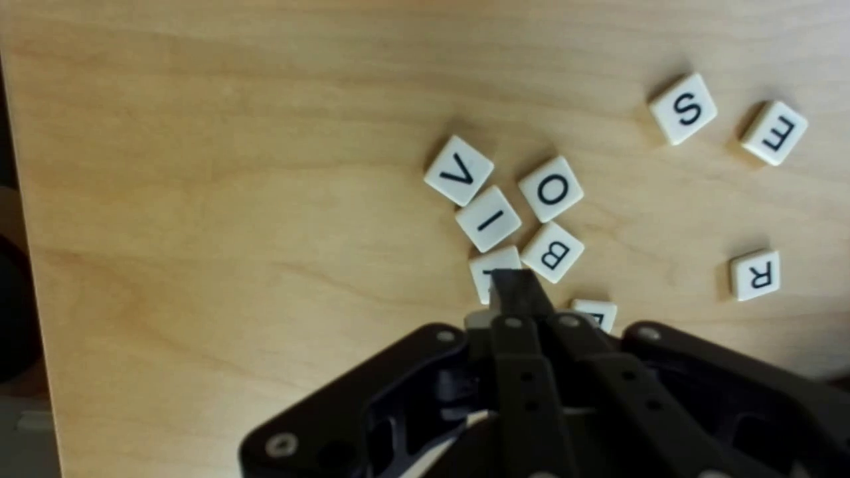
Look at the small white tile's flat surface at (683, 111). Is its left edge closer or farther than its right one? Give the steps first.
Normal (right, down, forward): x=0.12, y=0.32, z=-0.94
Result: closer
